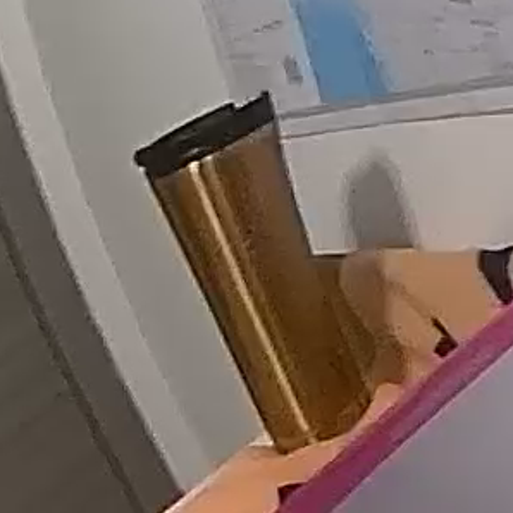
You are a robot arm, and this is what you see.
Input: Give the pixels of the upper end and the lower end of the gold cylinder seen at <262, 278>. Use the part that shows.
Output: <198, 116> and <338, 436>
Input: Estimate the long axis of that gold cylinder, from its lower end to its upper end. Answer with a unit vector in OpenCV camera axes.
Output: (-0.42, -0.86, -0.28)
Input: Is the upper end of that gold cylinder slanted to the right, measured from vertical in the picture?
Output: no
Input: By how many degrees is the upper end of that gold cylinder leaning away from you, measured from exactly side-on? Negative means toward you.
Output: -18
